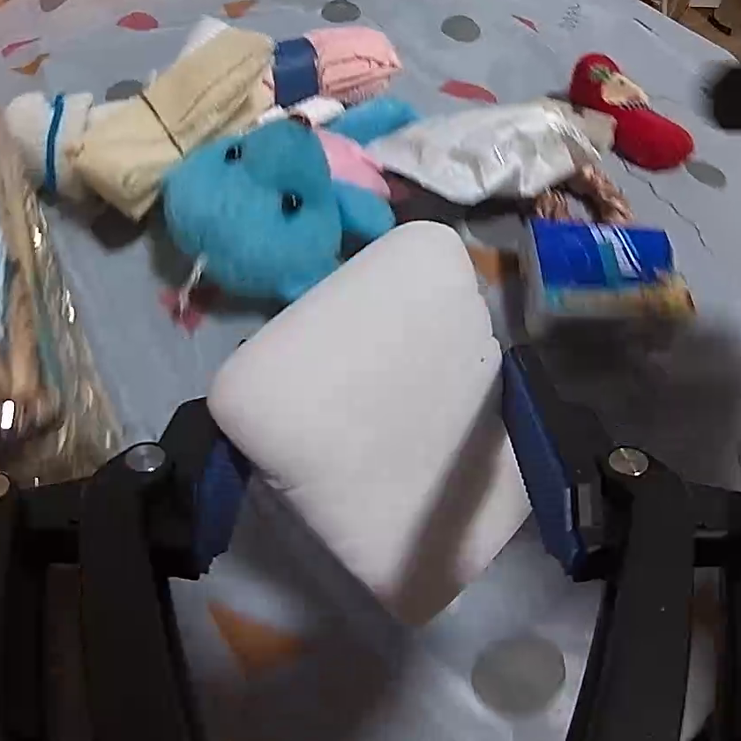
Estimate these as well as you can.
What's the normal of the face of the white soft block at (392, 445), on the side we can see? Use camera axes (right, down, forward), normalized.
[0.53, 0.21, -0.82]
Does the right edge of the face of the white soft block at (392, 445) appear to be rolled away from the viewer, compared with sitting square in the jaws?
Yes
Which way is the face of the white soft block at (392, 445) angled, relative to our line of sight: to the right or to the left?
Right
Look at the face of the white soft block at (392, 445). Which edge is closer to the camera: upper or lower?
Upper
